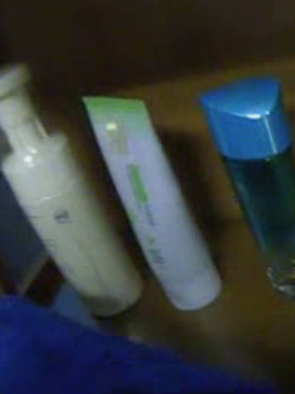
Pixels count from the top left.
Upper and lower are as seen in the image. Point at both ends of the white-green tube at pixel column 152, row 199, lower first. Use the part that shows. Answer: column 202, row 306 and column 108, row 91
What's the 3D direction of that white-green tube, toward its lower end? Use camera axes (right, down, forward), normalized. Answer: (0.35, 0.86, 0.37)
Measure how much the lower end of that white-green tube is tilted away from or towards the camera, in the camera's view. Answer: 23° away from the camera
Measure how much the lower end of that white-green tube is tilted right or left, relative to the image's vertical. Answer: 24° right
